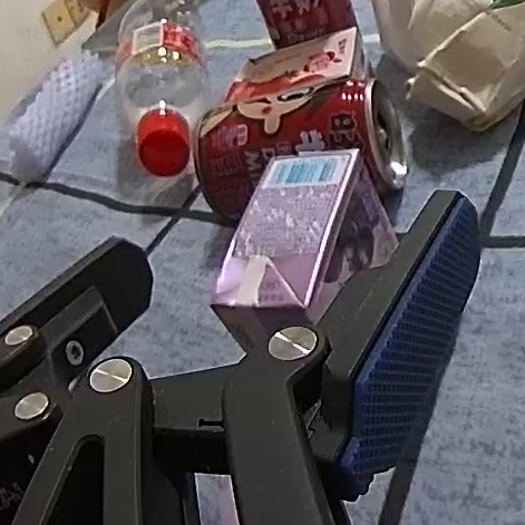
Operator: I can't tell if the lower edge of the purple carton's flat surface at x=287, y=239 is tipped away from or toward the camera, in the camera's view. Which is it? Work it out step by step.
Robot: Normal (right, down, forward): [-0.42, -0.64, -0.64]
Result: toward the camera
